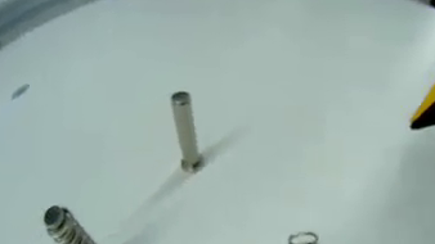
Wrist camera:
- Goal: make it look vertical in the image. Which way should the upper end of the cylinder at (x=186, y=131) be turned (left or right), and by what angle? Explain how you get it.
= Ends: upper (x=179, y=92); lower (x=194, y=171)
Result: turn it 11° right
